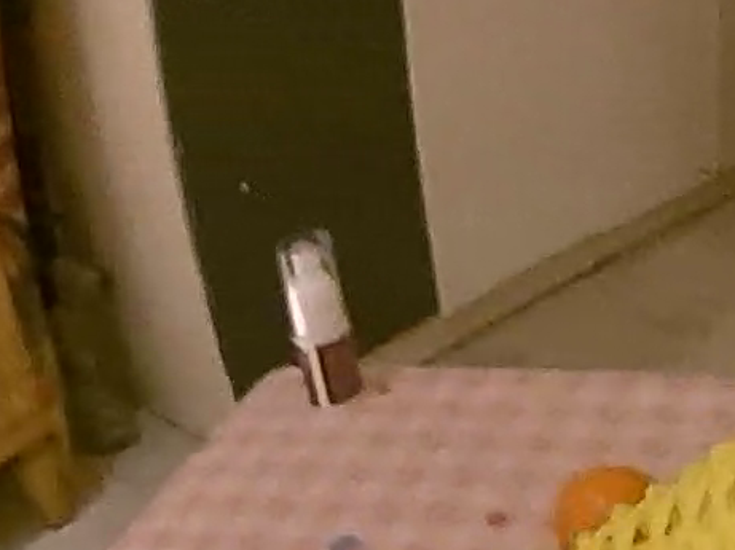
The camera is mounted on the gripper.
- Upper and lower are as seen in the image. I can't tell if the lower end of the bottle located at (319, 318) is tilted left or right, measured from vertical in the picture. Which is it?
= right
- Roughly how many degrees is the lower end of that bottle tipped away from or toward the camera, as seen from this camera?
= away by 13 degrees
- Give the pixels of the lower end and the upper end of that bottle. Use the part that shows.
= (341, 403) and (299, 233)
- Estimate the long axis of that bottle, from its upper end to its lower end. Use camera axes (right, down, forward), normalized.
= [0.23, 0.95, 0.20]
